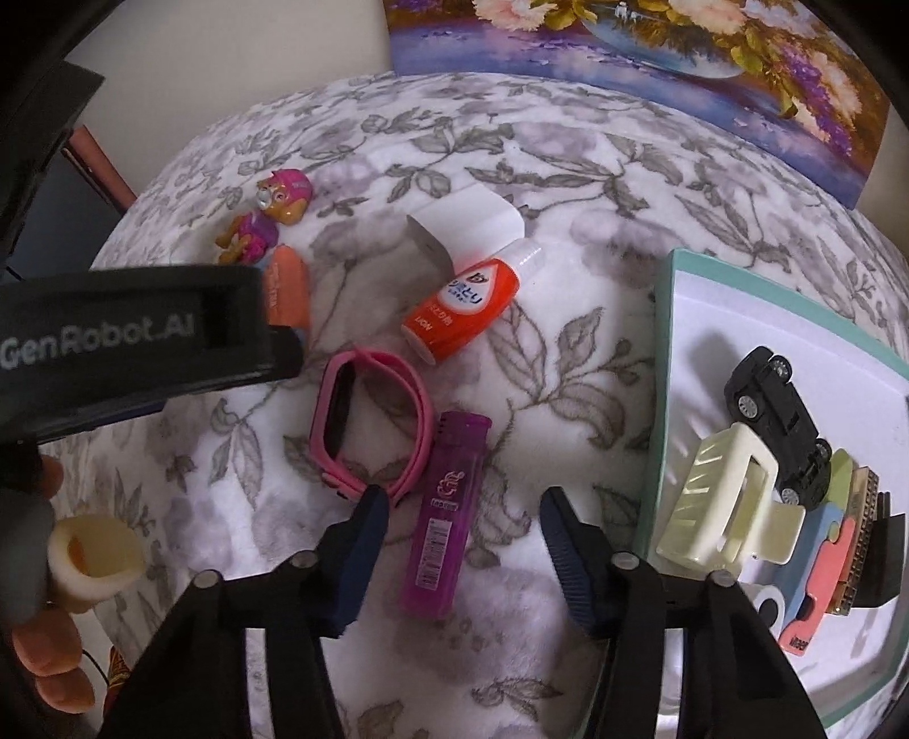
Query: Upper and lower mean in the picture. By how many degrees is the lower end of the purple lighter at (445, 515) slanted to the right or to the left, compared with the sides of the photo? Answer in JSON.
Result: {"direction": "left", "degrees": 12}
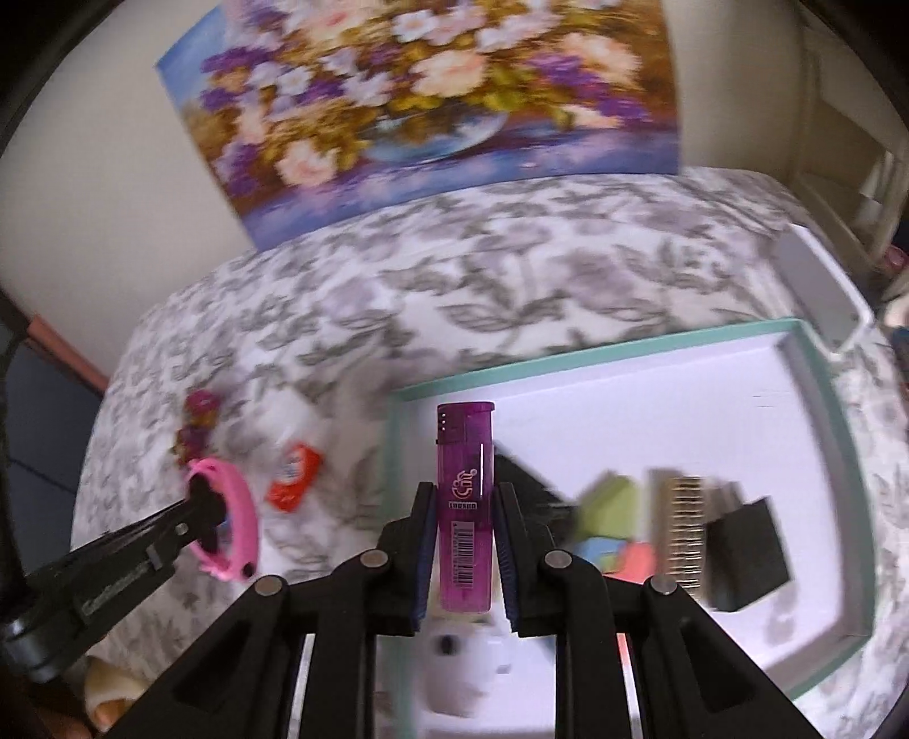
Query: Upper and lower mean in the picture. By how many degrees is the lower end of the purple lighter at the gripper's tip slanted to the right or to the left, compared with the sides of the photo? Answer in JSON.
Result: {"direction": "right", "degrees": 1}
